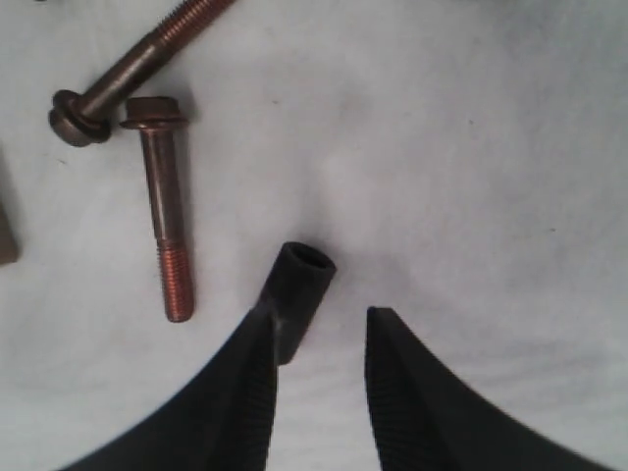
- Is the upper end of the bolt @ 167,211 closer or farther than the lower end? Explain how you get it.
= Ends: upper 151,97; lower 181,322
Axis, lower to upper (right, down, forward): (-0.07, -0.97, -0.23)
Result: closer
